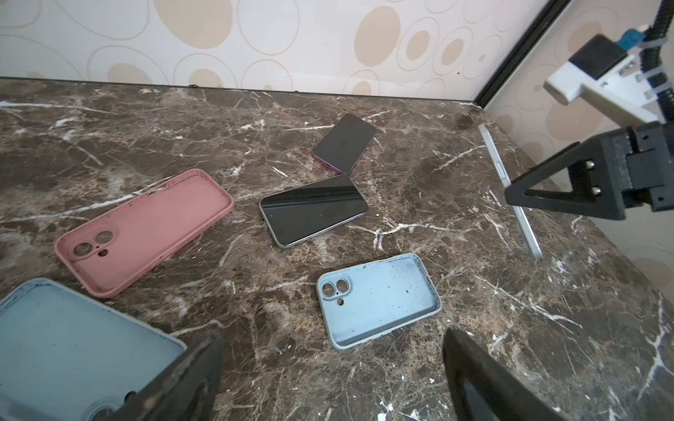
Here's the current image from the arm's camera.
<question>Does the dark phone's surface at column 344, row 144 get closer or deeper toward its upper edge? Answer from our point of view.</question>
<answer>Deeper</answer>
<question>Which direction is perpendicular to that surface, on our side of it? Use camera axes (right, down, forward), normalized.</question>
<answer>[0.27, -0.55, -0.79]</answer>
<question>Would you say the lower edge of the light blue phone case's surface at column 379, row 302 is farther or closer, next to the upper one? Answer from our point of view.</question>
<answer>Closer</answer>
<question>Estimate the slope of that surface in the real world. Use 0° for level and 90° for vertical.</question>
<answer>1 degree</answer>
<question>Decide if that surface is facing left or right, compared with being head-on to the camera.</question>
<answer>Right</answer>
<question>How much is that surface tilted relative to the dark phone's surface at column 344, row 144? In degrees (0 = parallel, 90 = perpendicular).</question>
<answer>1 degree</answer>
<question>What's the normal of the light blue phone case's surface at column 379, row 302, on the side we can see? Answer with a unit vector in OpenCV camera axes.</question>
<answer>[0.27, -0.56, -0.78]</answer>
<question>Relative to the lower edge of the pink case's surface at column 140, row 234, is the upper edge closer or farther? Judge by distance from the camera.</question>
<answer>Farther</answer>
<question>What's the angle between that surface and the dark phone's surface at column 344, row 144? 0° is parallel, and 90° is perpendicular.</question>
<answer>1 degree</answer>
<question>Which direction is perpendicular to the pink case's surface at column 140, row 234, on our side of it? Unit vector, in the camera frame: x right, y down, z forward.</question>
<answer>[0.29, -0.56, -0.78]</answer>
